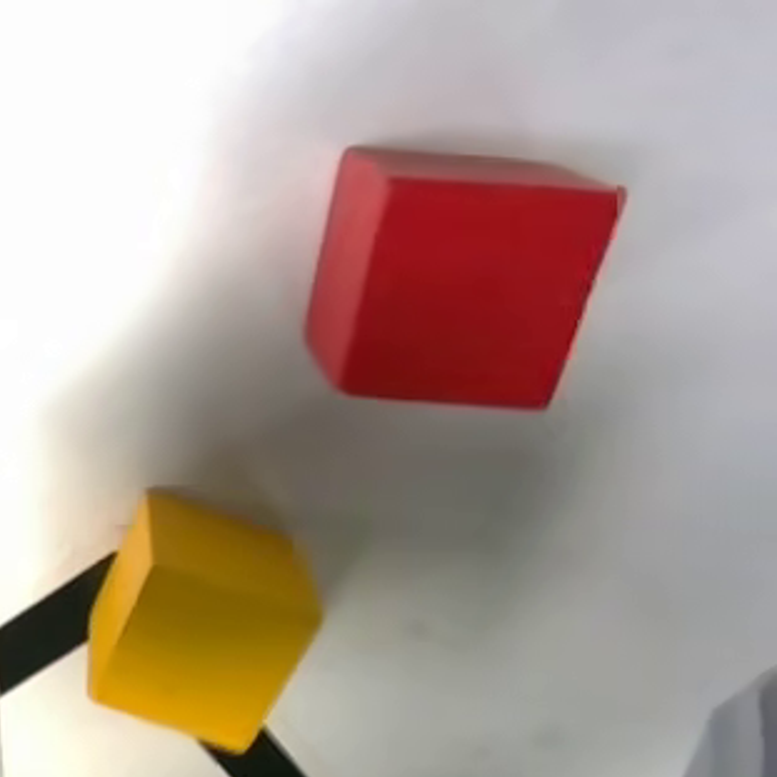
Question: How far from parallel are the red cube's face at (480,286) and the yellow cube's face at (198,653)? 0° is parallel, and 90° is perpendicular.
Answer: 1°

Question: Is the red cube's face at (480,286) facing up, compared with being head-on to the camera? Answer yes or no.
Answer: no

